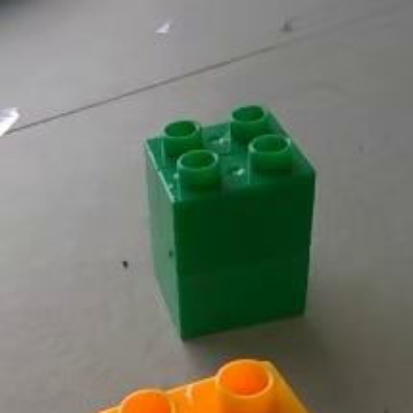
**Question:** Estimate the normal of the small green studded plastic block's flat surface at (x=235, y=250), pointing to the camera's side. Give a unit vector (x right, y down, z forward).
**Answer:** x=0.24, y=0.34, z=-0.91

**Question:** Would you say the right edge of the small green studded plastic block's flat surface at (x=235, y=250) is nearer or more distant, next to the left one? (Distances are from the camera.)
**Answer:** more distant

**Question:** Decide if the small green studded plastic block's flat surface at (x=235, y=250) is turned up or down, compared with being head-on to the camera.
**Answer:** down

